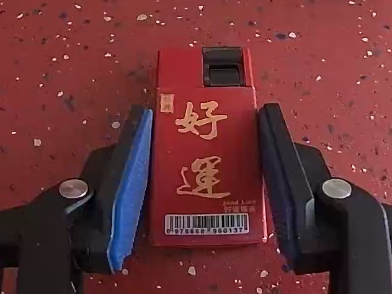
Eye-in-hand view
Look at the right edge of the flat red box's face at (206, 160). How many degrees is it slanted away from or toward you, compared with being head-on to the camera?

0 degrees

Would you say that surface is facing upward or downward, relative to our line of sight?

up

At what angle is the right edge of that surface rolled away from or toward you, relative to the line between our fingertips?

toward by 1 degree

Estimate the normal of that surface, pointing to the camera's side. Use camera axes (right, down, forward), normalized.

(-0.03, -0.29, -0.96)

